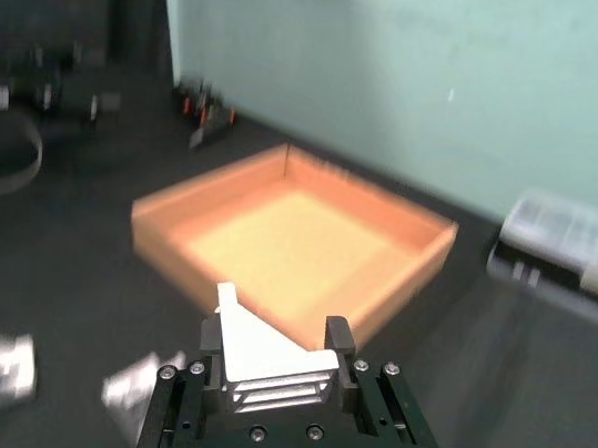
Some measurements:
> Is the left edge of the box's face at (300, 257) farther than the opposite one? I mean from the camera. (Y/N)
N
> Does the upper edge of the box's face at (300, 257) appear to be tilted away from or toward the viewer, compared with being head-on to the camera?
Away.
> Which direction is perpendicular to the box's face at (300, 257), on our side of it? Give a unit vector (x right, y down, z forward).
(0.14, -0.81, -0.56)
